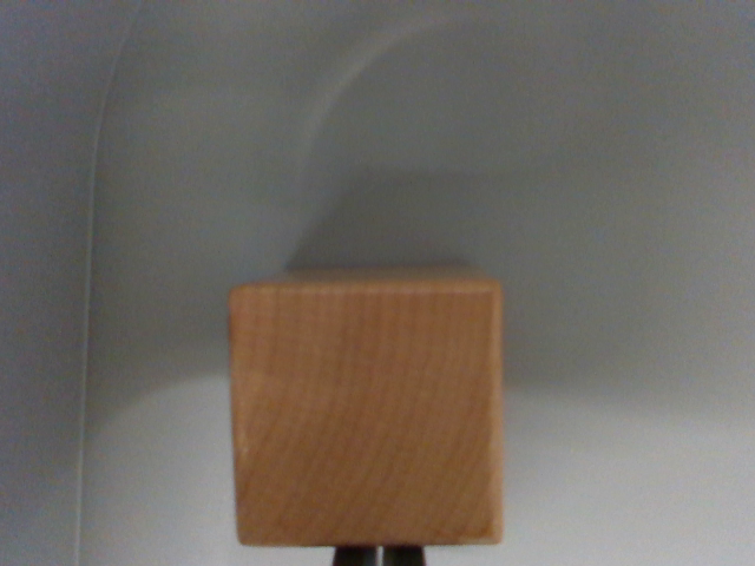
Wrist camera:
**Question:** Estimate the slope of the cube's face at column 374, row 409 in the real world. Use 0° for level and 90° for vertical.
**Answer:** 0°

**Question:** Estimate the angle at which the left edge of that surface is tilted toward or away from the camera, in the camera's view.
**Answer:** 3° away

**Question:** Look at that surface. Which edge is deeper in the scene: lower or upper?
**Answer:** lower

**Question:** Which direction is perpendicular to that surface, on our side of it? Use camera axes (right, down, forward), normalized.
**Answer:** x=-0.04, y=0.08, z=-1.00

